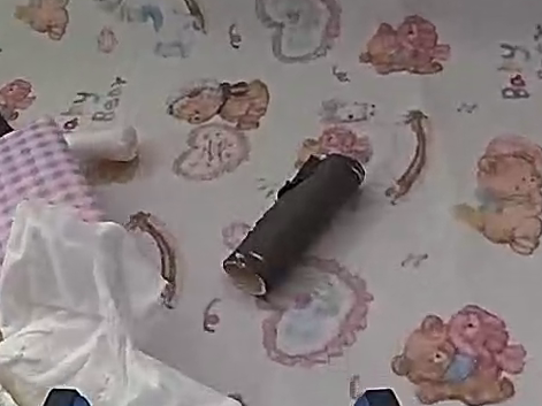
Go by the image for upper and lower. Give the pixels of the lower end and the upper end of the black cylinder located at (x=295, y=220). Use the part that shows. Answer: (x=241, y=287) and (x=350, y=153)
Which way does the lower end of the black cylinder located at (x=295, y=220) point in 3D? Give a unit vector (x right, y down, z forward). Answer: x=-0.58, y=0.68, z=-0.44
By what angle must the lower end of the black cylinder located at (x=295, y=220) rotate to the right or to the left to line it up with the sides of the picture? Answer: Turn it 39° to the right.
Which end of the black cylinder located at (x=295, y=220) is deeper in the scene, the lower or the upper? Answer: The upper end.
